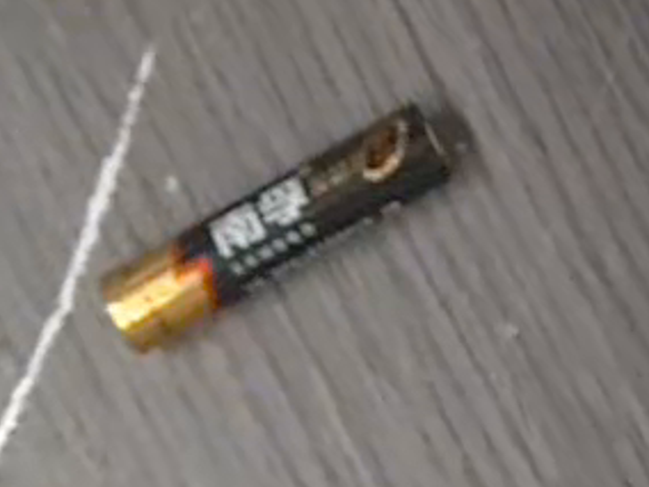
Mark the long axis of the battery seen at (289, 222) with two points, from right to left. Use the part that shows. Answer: (456, 123) and (113, 325)
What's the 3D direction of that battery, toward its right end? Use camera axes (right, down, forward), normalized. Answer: [0.87, -0.49, -0.08]
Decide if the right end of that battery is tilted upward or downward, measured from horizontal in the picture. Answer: Upward.
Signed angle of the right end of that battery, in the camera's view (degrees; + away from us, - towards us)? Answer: -5
